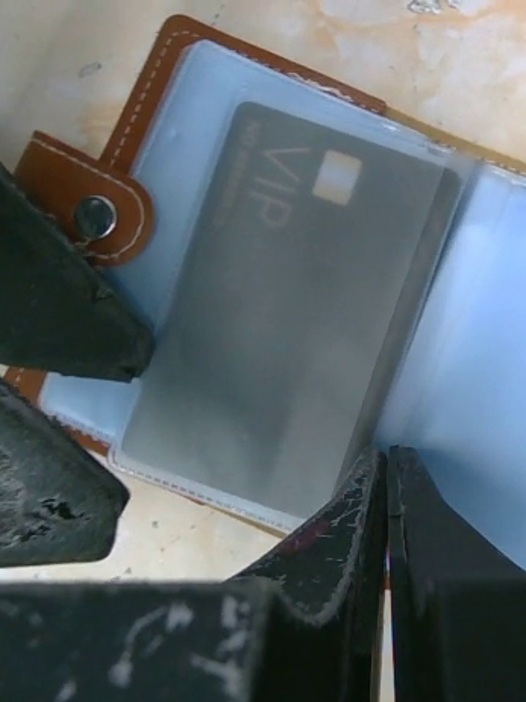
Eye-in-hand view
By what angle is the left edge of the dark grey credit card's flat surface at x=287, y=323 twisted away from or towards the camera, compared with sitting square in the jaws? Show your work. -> Normal (right, down, forward): (-0.24, -0.01, -0.97)
Line between the fingertips: (0.98, 0.00, -0.21)
Result: 2° away from the camera
